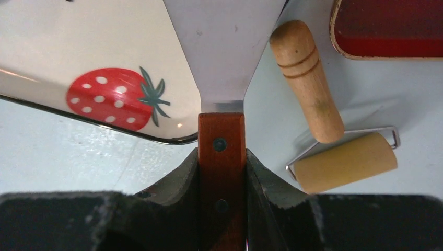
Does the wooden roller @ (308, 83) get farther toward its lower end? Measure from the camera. yes
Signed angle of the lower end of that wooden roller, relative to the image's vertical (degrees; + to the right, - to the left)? 24
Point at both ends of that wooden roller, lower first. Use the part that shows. (334, 141) and (282, 25)
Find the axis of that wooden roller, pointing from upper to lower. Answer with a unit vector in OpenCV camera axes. x=0.55, y=0.64, z=0.55
